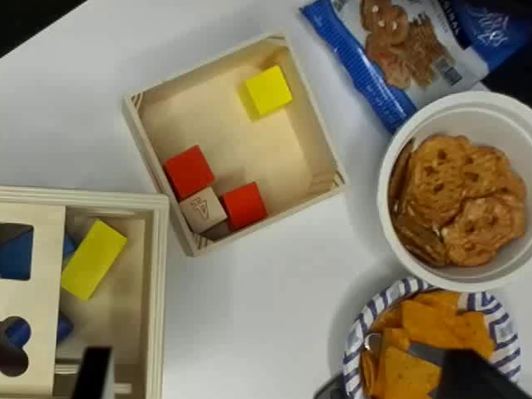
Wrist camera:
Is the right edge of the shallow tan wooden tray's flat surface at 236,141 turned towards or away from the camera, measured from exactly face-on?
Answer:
away from the camera
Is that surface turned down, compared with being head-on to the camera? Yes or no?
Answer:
no
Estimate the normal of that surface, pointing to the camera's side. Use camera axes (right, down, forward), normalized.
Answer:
(0.26, -0.10, -0.96)
